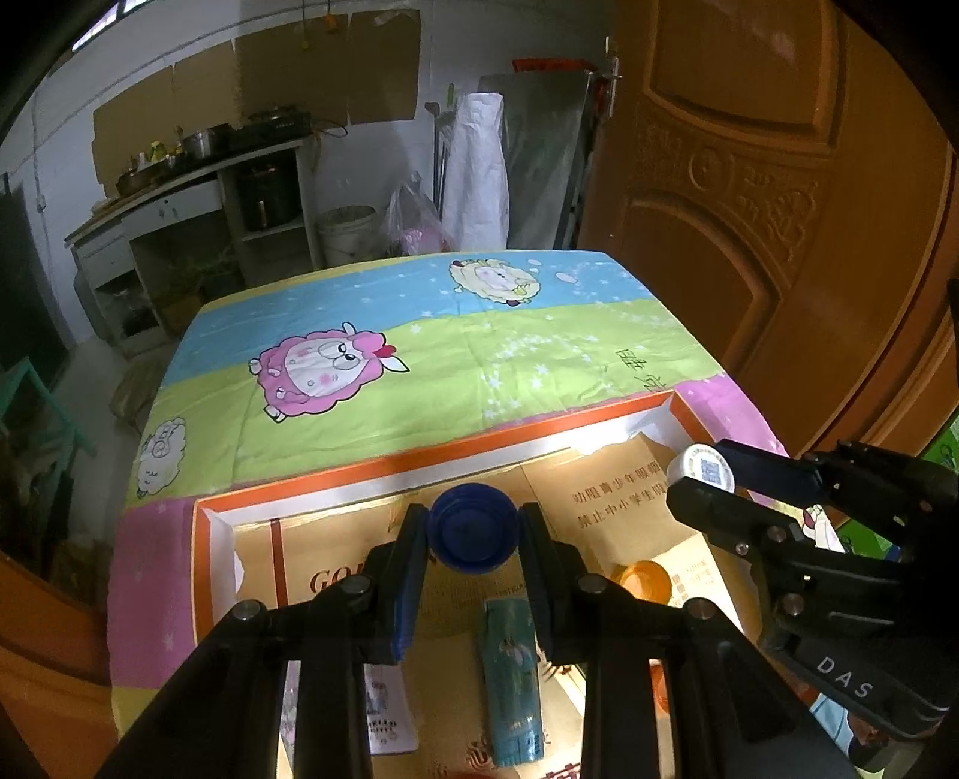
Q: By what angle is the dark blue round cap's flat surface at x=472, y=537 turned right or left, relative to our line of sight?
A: 2° right
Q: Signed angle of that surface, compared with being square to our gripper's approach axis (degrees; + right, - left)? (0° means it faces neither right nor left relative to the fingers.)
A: 2
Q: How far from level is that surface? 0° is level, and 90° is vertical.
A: 25°
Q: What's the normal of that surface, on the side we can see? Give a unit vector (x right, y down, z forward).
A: (0.05, -0.36, -0.93)
